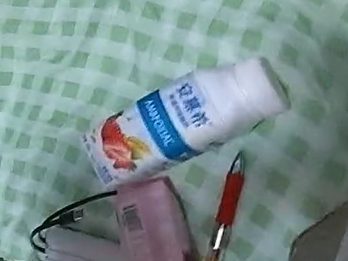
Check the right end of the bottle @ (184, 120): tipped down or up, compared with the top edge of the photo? up
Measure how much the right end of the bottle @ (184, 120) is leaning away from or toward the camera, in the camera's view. 19 deg toward
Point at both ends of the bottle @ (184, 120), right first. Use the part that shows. (279, 81) and (93, 169)
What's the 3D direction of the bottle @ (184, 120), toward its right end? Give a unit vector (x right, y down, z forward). [0.82, -0.45, -0.34]
